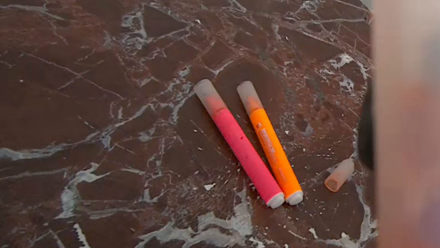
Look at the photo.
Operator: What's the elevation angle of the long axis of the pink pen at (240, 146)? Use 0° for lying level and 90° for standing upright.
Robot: 1 deg.
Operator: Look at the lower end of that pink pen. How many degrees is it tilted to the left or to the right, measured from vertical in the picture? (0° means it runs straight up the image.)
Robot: Right by 32 deg.
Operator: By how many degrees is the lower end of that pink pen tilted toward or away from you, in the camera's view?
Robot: Toward by 28 deg.
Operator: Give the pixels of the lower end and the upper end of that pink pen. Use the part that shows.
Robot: (278, 206) and (199, 81)
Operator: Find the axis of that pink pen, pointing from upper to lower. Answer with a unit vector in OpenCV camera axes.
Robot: x=0.43, y=0.74, z=-0.51
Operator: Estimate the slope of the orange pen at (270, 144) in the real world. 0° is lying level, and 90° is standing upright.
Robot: 1 deg.
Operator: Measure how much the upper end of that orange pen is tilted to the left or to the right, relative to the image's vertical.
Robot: Left by 25 deg.
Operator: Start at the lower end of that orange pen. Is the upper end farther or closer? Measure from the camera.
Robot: Farther.
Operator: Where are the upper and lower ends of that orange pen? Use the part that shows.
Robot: (242, 82) and (298, 203)
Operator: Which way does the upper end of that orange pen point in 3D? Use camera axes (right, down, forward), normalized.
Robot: x=-0.28, y=-0.74, z=0.61
